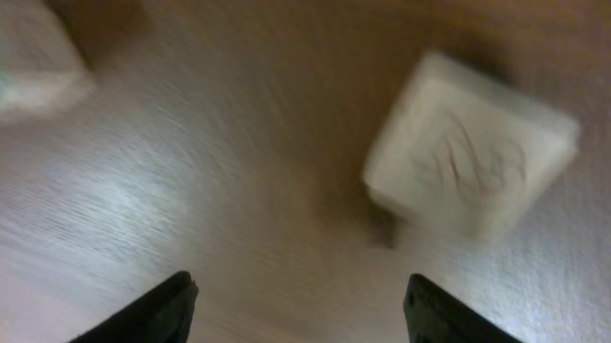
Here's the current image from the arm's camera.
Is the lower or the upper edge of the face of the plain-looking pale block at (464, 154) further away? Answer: the lower edge
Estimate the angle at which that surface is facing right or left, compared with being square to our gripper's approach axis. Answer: left by 14 degrees
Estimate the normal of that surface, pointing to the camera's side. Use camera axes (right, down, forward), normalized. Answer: (-0.23, 0.31, -0.92)
